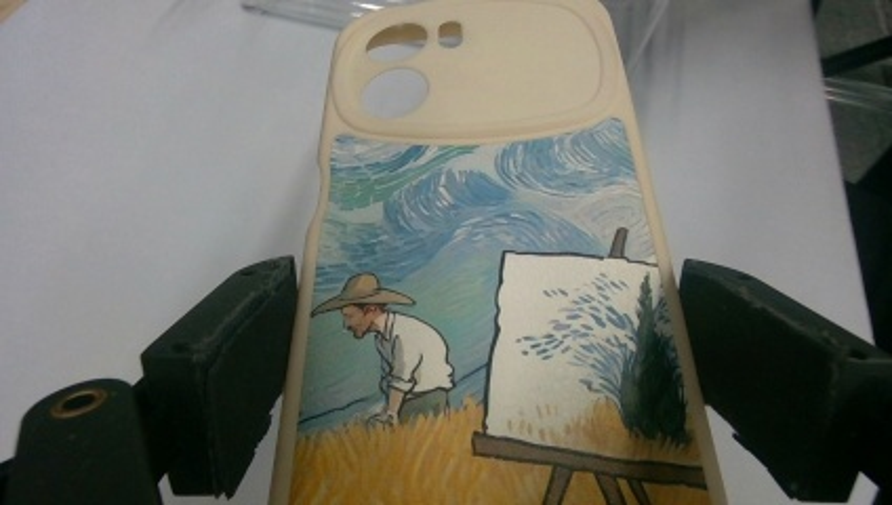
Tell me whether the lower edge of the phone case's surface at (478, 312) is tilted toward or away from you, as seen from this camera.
Toward
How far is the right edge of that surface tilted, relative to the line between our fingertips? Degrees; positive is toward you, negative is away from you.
0
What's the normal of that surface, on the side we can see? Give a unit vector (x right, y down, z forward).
[0.01, -0.44, -0.90]
